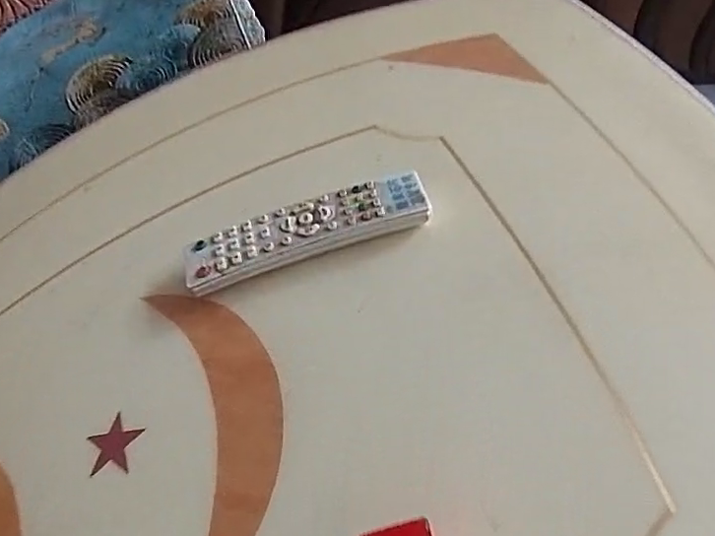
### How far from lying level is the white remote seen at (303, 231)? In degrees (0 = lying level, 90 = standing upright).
0 degrees

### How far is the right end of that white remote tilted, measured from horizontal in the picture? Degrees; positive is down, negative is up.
-20

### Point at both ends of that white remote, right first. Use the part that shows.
(427, 193) and (184, 279)

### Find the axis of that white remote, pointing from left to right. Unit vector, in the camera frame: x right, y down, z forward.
(0.95, -0.31, 0.02)

